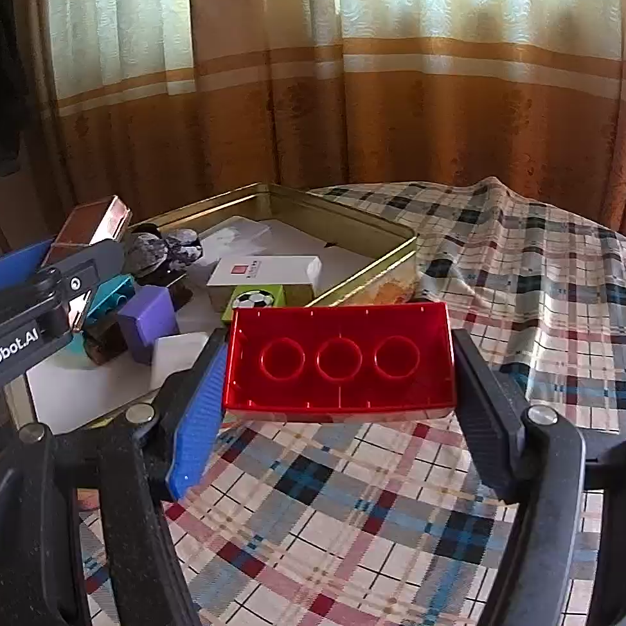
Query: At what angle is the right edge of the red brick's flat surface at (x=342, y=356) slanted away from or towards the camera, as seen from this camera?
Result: 6° towards
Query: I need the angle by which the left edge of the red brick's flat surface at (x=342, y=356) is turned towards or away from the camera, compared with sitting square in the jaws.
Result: 7° away
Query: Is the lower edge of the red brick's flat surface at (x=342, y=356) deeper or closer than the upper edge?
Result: Closer
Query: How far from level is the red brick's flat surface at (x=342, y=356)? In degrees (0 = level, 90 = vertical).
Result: 34°
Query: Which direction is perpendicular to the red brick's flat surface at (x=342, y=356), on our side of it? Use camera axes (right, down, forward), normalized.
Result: [-0.17, -0.33, -0.93]
